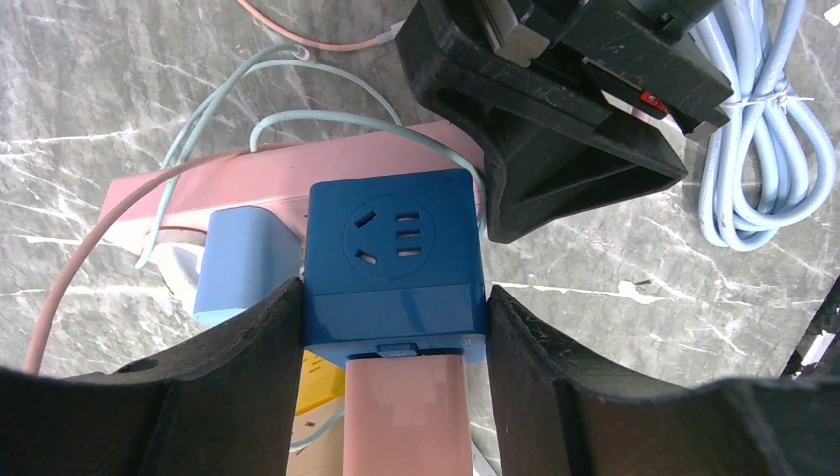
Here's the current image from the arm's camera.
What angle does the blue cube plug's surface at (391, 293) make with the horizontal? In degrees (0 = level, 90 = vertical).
46 deg
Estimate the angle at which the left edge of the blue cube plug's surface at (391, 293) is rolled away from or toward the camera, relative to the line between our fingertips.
away by 7 deg
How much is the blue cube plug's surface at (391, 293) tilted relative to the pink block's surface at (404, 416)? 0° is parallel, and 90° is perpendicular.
15 deg
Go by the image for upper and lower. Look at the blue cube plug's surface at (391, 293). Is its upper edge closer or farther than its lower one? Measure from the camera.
farther
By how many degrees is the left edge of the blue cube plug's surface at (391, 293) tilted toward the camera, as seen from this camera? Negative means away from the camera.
-11
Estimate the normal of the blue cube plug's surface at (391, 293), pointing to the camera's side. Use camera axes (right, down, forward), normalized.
[-0.12, -0.36, -0.93]
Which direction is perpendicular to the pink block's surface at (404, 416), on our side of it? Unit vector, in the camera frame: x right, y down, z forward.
[-0.05, -0.13, -0.99]
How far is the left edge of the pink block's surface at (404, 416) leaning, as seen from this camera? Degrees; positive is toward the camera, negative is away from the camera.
-5
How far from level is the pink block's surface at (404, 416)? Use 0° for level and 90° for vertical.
32 deg
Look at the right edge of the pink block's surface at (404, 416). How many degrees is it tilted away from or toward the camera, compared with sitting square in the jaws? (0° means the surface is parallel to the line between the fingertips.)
toward by 3 deg
